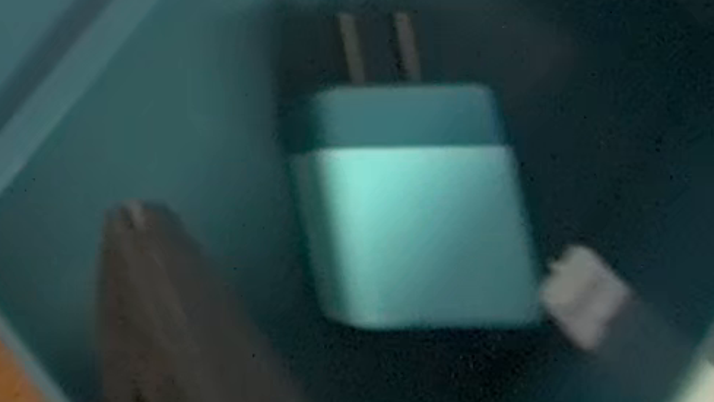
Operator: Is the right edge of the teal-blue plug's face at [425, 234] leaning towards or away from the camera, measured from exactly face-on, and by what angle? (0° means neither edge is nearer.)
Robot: 19 degrees away.
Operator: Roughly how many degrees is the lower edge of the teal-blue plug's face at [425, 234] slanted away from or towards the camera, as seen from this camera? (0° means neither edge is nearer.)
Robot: 6 degrees away.
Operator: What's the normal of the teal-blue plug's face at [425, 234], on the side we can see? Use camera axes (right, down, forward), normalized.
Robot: x=0.27, y=0.09, z=-0.96
